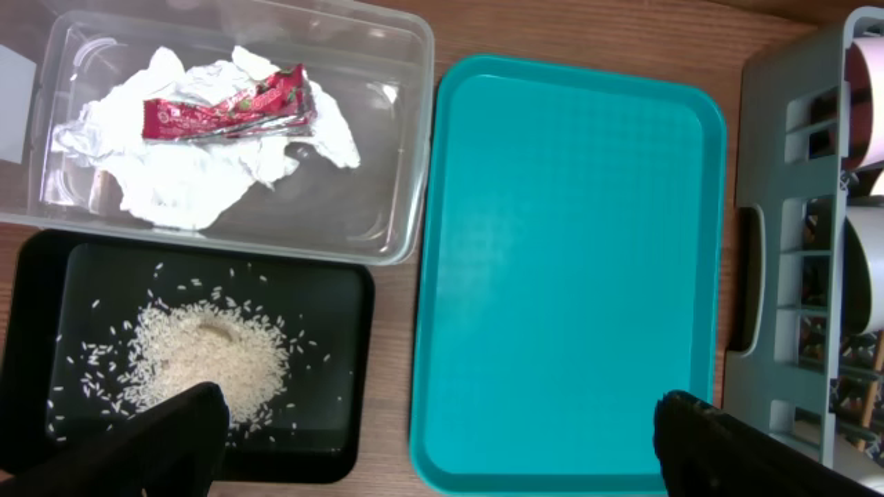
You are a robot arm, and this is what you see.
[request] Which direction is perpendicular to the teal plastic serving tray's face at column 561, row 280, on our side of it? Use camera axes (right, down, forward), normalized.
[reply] (0.15, -0.04, -0.99)
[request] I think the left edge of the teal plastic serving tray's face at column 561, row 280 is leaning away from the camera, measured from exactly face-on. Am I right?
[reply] No.
